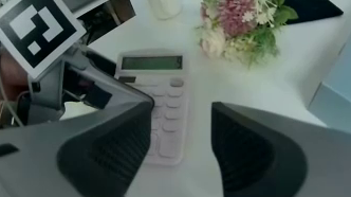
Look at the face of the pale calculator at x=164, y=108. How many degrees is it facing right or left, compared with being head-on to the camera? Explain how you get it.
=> Normal (right, down, forward): (-0.14, -0.35, -0.93)
Result: 12 degrees left
